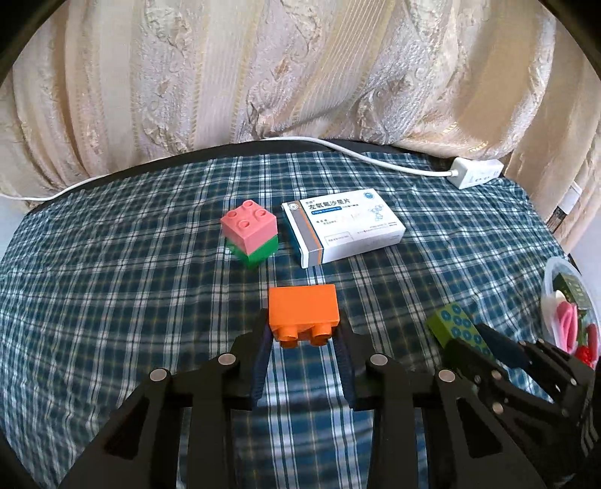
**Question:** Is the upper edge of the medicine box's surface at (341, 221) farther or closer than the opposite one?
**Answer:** farther

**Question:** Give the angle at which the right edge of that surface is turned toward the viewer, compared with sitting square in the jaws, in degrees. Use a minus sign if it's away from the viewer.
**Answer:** -1

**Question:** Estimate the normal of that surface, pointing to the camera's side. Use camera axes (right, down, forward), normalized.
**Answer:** [0.02, -0.65, -0.76]

